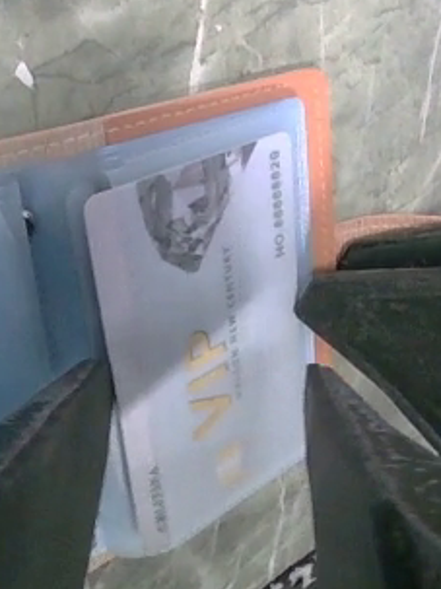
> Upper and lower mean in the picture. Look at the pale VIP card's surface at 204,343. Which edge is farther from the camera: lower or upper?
lower
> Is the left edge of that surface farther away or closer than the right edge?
closer
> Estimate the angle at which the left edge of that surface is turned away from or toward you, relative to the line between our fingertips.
43° toward
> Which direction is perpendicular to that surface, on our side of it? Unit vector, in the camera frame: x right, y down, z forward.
(0.65, 0.28, -0.70)
